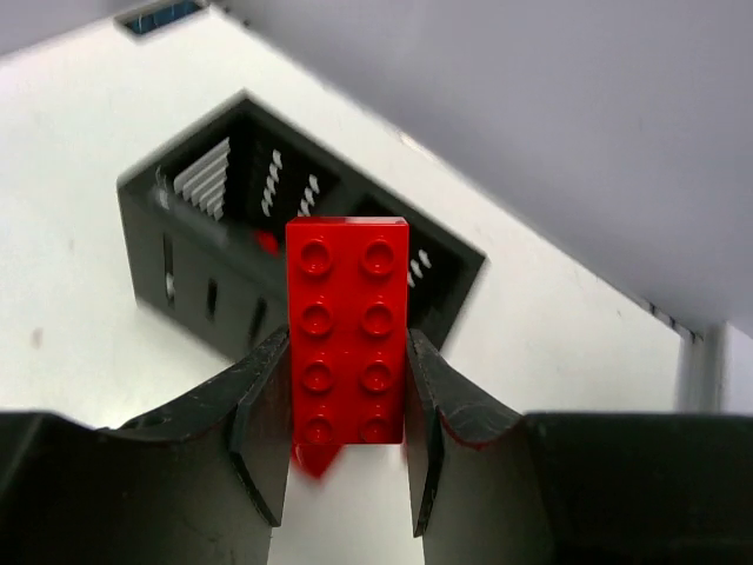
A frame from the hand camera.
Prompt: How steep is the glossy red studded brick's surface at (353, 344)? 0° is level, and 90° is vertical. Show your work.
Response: Normal (right, down, forward): [0.03, 0.21, -0.98]
Up: [0.35, -0.49, -0.80]
Result: 47 deg

